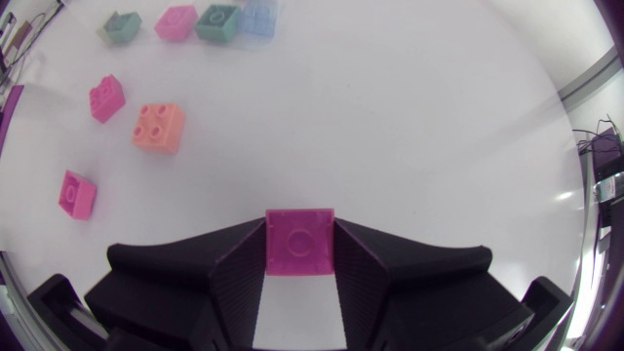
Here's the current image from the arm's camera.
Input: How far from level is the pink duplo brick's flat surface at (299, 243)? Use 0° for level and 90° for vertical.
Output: 8°
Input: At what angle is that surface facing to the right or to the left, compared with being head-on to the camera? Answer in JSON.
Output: {"direction": "none", "degrees": 0}
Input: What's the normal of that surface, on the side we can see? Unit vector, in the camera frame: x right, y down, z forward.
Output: [0.06, -0.11, -0.99]
